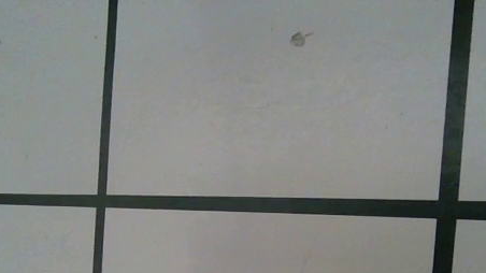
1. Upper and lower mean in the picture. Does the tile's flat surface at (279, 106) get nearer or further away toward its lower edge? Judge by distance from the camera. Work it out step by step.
Normal (right, down, forward): [-0.45, -0.25, -0.86]
Result: Nearer.
